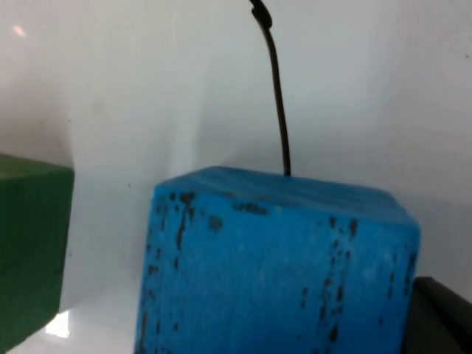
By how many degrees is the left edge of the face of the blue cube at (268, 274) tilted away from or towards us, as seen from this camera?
4 degrees away
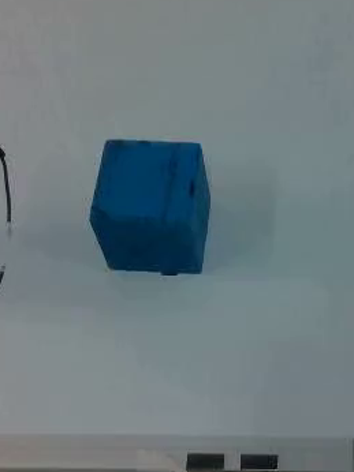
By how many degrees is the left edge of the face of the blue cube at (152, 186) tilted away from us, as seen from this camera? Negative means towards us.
10
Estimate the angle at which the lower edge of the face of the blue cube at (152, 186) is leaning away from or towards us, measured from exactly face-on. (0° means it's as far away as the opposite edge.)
37 degrees towards
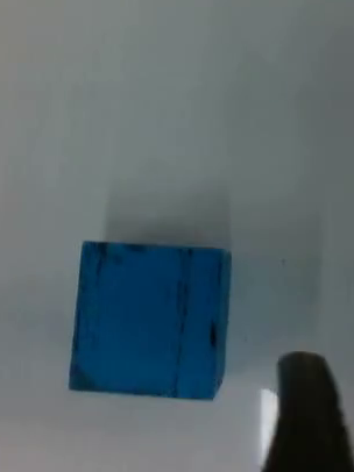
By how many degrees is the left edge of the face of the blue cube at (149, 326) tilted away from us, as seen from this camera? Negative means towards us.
9
